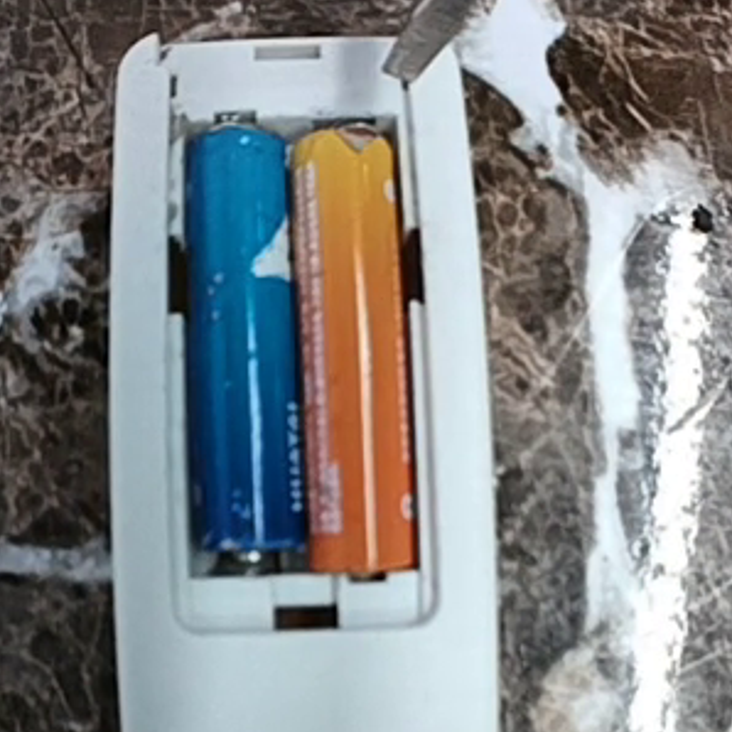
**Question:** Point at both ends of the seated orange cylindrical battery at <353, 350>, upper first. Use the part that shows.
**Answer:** <338, 127> and <366, 573>

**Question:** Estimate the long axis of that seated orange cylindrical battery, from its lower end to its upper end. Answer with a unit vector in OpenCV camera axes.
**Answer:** x=-0.06, y=-0.98, z=0.19

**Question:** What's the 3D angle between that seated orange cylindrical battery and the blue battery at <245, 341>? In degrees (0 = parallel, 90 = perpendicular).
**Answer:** 1°

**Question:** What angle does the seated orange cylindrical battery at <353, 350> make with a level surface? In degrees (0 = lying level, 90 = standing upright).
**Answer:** 0°

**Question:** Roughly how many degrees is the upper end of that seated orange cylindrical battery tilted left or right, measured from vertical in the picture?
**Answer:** Left by 4°

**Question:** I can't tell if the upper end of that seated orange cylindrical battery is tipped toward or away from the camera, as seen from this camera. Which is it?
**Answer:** Away from the camera

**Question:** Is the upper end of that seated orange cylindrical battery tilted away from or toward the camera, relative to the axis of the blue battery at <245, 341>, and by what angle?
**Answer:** 0°

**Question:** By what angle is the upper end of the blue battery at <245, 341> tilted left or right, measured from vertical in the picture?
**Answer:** Left by 3°

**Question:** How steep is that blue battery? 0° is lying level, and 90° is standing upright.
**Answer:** 0°

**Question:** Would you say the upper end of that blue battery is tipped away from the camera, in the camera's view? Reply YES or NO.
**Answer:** YES

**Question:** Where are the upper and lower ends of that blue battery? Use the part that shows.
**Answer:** <234, 125> and <258, 557>

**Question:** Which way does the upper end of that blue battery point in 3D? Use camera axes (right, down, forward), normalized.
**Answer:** x=-0.07, y=-0.98, z=0.19

